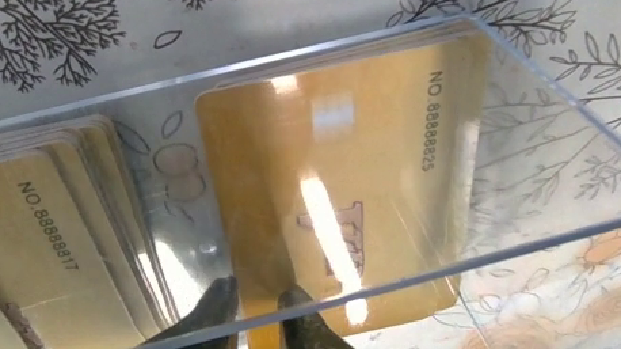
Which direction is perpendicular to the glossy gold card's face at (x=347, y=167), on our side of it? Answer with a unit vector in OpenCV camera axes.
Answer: (0.17, 0.53, -0.83)
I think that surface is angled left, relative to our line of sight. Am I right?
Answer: No.
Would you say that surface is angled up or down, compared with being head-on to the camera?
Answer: Down.
